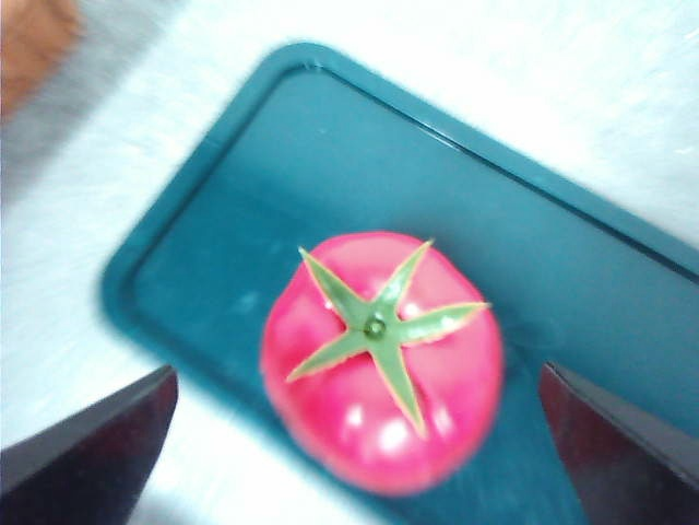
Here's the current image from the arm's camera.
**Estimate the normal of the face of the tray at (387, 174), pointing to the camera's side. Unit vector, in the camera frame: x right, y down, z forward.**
(-0.08, -0.22, -0.97)

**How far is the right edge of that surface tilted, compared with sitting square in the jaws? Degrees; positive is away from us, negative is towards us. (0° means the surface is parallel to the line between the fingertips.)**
-4

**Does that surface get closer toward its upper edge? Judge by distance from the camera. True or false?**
False.

